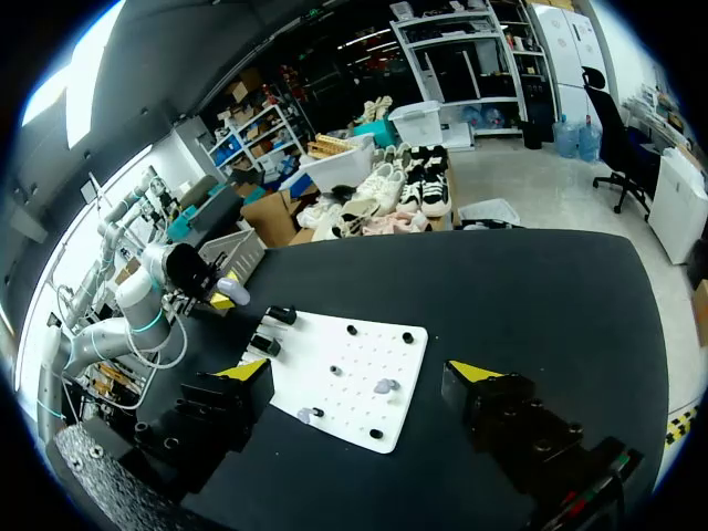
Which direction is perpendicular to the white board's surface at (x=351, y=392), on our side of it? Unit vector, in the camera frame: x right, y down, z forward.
x=-0.40, y=-0.67, z=-0.63
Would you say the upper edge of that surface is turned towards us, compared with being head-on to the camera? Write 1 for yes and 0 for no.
0
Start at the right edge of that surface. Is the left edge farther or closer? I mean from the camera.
farther
